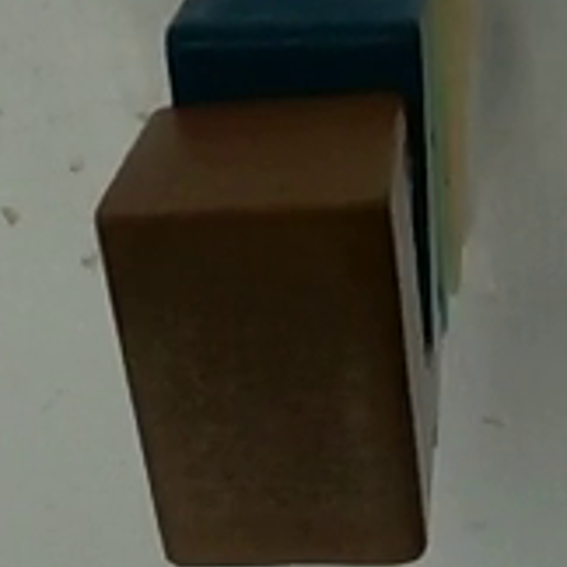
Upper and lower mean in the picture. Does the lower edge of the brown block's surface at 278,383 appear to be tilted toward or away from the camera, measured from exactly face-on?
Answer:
away from the camera
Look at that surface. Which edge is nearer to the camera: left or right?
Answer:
the right edge
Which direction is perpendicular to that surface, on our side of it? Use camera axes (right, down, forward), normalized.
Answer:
(-0.14, 0.48, -0.87)
